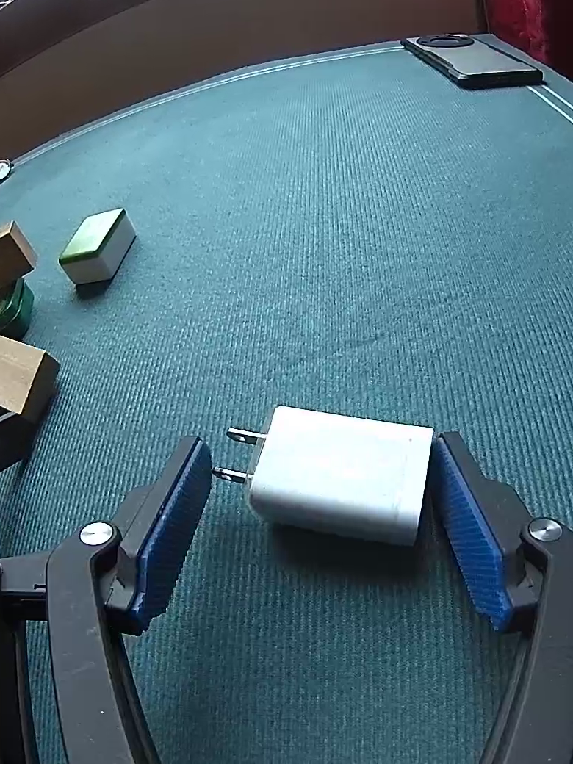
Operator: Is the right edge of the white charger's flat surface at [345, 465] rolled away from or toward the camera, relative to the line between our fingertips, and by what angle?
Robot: toward the camera by 7°
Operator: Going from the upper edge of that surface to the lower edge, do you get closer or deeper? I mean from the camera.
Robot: closer
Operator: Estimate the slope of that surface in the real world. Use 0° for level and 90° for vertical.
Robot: 6°
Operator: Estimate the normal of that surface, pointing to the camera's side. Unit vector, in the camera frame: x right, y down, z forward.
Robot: (-0.19, -0.50, -0.85)
